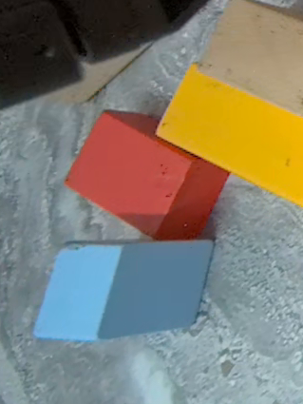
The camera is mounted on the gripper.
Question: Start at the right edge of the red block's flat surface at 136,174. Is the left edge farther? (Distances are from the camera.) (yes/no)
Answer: yes

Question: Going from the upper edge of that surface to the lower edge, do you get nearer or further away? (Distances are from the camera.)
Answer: nearer

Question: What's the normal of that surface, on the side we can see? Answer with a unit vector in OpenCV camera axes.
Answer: (-0.85, -0.09, -0.52)

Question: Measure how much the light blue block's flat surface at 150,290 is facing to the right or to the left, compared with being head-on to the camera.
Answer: to the right by 32 degrees

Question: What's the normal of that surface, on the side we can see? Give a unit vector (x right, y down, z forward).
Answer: (0.52, 0.06, -0.85)

